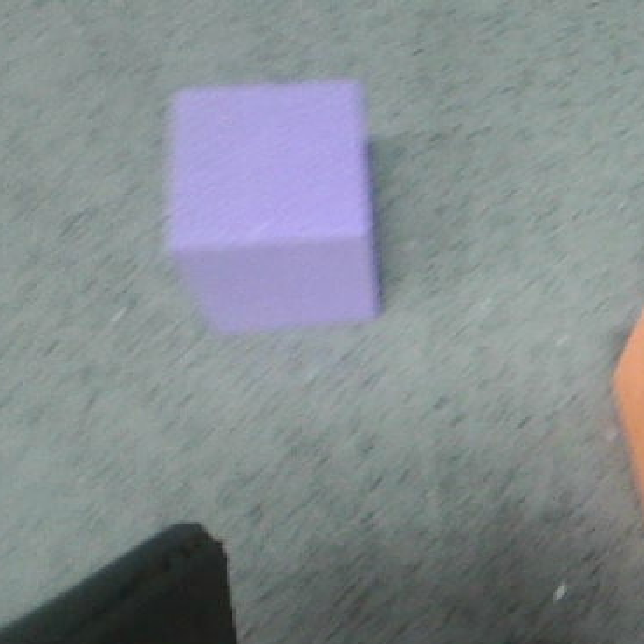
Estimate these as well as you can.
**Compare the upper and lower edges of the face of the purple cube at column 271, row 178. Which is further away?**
The upper edge.

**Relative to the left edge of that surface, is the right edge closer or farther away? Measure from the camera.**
Closer.

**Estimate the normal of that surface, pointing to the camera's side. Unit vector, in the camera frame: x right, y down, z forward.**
(-0.15, -0.45, -0.88)

